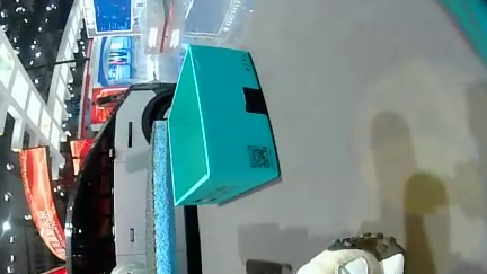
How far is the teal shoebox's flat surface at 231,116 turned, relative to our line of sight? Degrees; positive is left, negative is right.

-25

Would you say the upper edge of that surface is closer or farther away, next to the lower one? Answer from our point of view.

farther away

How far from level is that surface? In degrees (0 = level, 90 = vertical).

90°

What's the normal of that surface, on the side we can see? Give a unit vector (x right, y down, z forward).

x=0.43, y=-0.40, z=-0.81

